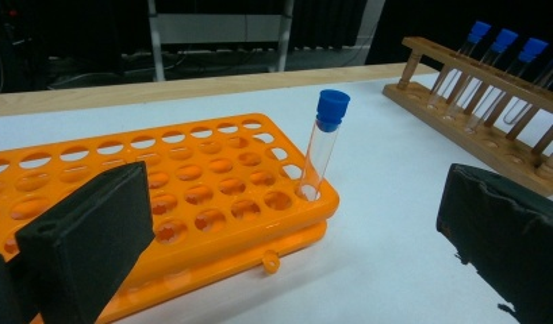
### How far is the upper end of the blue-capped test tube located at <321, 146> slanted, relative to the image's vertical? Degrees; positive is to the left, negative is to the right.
-17

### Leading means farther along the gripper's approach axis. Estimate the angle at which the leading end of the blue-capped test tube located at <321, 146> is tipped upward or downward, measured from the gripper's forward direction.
down by 67 degrees

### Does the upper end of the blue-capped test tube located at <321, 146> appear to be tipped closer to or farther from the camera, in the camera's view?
closer

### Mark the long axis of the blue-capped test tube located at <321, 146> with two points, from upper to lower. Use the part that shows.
<338, 90> and <304, 199>

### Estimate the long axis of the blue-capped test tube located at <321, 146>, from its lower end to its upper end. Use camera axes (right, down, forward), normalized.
(0.15, -0.76, -0.63)

